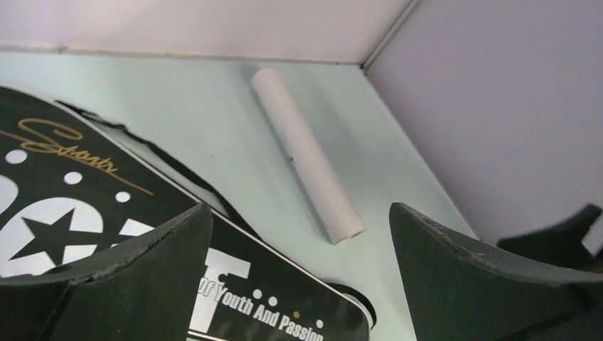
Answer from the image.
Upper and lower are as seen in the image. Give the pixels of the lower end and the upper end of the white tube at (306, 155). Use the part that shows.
(350, 238) and (261, 69)
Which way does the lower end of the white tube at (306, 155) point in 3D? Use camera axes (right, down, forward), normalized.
x=0.43, y=0.84, z=-0.34
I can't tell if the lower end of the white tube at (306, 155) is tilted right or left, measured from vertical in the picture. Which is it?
Right.
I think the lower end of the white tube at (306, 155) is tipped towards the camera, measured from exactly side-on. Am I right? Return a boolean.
True
